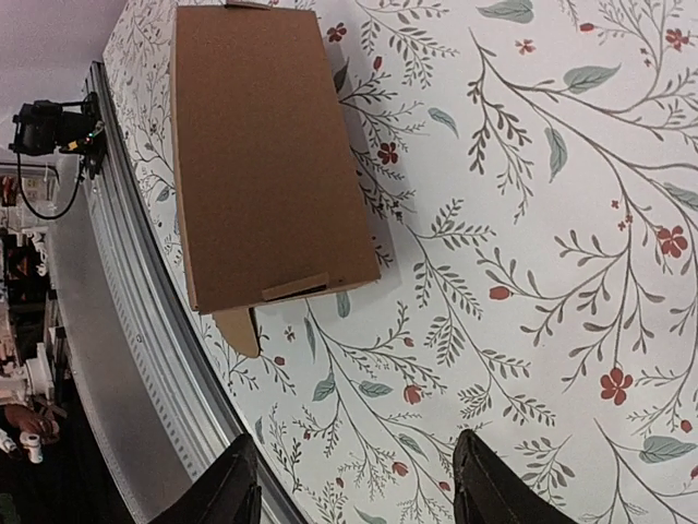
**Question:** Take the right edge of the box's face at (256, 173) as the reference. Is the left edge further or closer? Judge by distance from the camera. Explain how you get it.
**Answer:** Normal (right, down, forward): x=0.38, y=-0.17, z=-0.91
Result: Closer.

